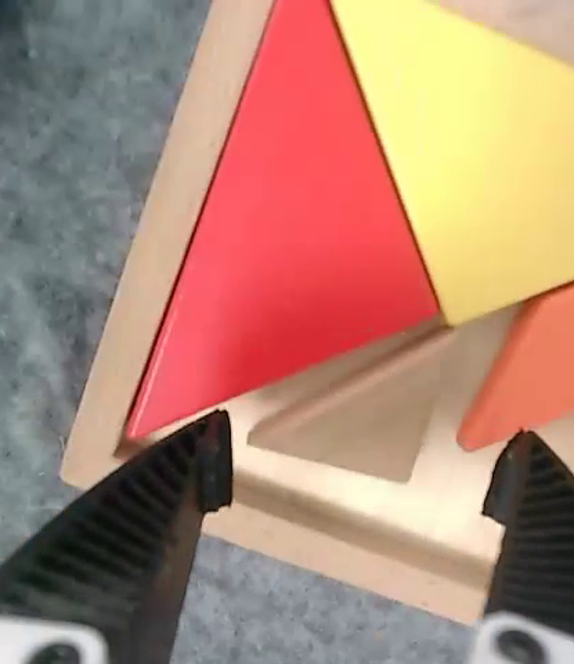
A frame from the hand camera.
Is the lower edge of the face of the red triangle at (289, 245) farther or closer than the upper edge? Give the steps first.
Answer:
Normal (right, down, forward): (-0.02, 0.28, -0.96)
Result: farther
